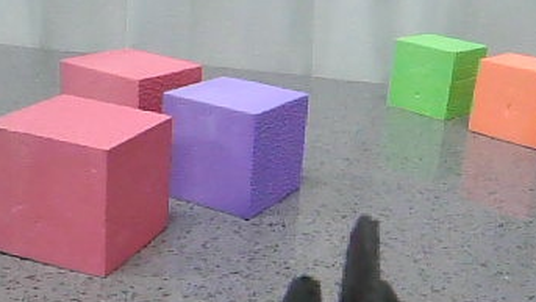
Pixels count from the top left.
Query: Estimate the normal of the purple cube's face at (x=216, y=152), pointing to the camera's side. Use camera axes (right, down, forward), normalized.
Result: x=-0.49, y=0.26, z=-0.83
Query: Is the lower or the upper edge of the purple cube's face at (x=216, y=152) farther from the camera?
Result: The lower edge.
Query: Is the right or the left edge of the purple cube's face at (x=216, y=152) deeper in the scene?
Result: The left edge.
